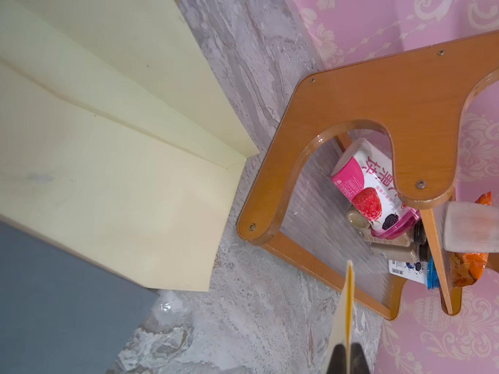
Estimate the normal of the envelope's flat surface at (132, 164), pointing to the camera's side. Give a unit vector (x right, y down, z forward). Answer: (0.66, 0.00, -0.75)
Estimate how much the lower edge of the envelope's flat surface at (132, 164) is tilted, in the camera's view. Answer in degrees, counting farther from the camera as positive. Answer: -3
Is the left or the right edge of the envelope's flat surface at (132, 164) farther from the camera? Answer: right
